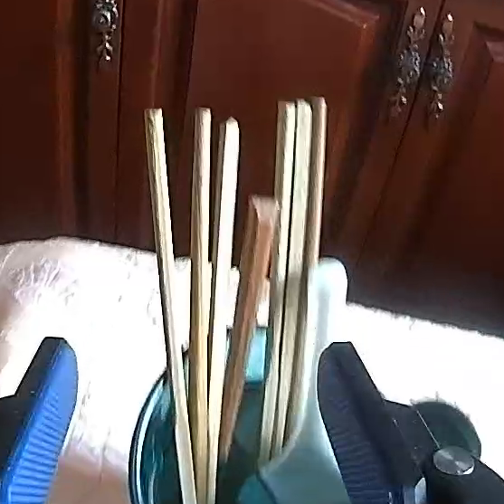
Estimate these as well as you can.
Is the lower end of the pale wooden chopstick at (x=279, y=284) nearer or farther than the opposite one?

farther

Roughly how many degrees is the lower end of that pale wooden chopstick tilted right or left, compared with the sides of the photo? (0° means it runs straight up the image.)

left by 3 deg

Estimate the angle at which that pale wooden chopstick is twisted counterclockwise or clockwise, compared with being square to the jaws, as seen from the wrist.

0 deg

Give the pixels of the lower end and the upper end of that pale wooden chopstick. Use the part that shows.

(x=265, y=465) and (x=286, y=102)

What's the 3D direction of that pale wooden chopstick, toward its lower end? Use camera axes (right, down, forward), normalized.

(-0.03, 0.95, 0.31)

